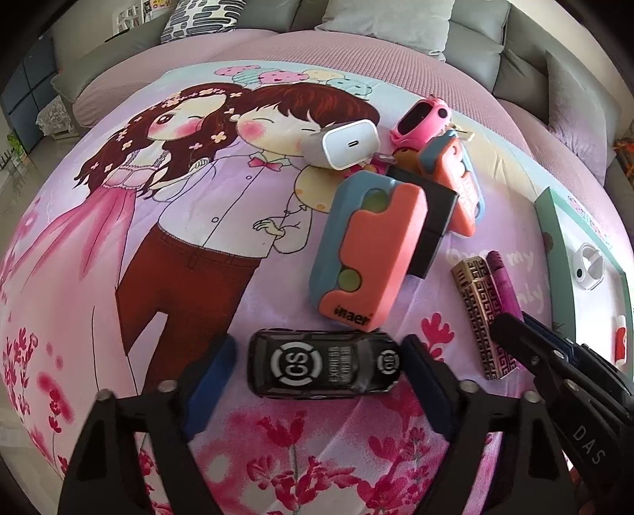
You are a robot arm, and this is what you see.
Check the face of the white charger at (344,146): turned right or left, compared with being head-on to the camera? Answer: Right.
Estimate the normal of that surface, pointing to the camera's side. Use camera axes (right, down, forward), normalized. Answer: x=0.39, y=0.36, z=-0.85
